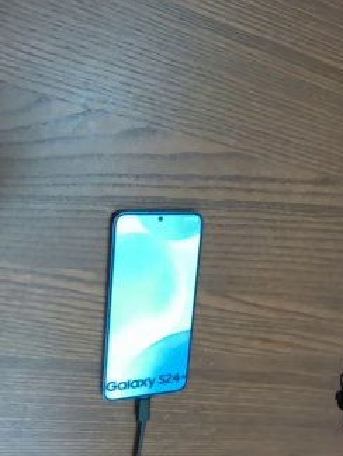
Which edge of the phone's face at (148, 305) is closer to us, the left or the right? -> the left edge
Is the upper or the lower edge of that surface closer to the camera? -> the upper edge
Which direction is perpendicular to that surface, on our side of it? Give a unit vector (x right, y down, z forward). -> x=0.40, y=0.24, z=-0.88
